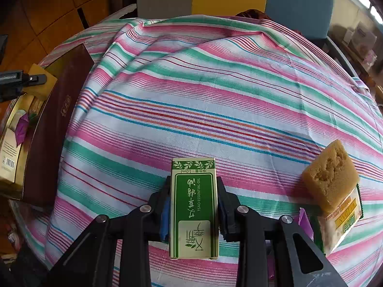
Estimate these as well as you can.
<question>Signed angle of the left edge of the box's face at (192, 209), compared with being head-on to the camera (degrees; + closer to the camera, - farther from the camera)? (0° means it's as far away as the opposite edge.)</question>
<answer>-2</answer>
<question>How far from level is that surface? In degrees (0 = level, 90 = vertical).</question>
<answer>7°</answer>
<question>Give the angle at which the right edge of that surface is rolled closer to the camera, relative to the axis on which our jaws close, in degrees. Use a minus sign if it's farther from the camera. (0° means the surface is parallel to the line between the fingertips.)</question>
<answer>2</answer>
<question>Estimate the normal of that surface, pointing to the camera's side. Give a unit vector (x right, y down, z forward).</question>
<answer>[-0.03, -0.51, -0.86]</answer>
